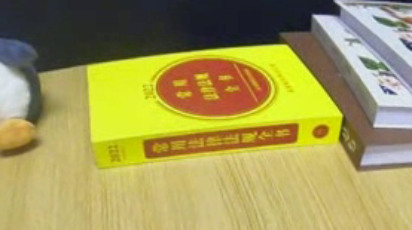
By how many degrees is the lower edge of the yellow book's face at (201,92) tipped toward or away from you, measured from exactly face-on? 57 degrees toward.
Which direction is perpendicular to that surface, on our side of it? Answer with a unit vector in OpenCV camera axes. [-0.03, -0.81, -0.59]
